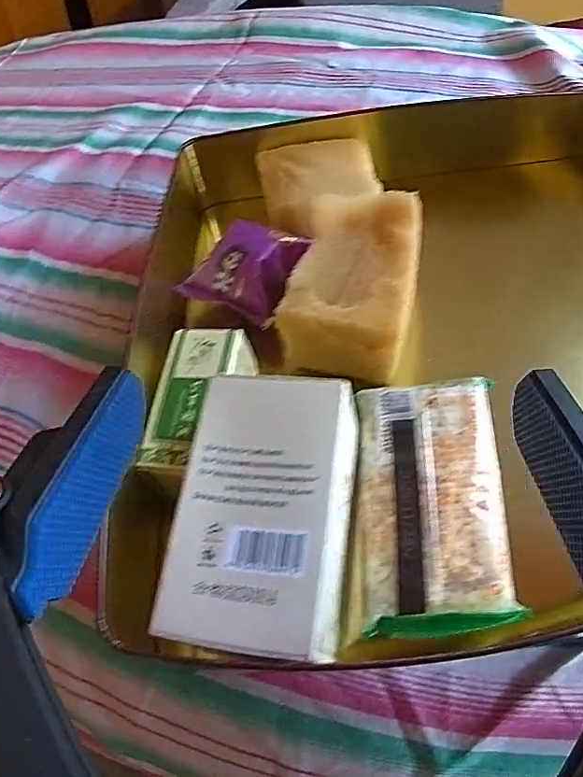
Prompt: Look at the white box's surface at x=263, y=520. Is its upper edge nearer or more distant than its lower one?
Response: More distant.

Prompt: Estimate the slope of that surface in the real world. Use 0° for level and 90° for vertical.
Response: 3°.

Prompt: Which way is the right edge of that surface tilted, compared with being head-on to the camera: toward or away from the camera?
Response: Toward.

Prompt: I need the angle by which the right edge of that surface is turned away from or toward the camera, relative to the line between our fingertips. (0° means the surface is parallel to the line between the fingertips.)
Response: 9° toward.

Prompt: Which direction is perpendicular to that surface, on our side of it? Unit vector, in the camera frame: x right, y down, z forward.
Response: (-0.20, -0.52, -0.83)

